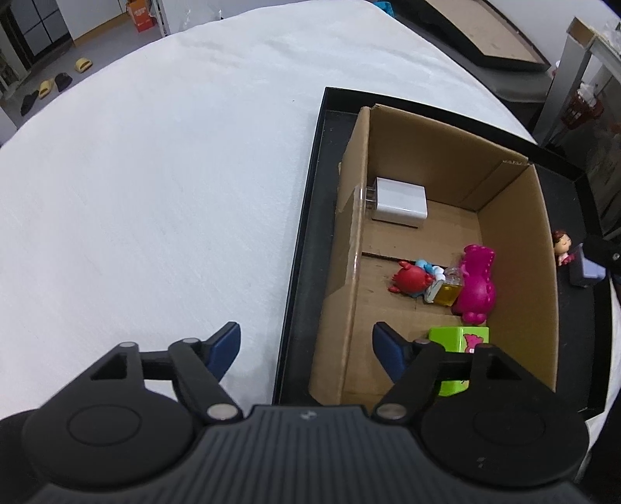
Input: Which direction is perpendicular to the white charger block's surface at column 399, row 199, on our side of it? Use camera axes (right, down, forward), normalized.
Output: (0.05, -0.35, -0.93)
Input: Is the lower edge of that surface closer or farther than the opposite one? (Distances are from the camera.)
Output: Closer
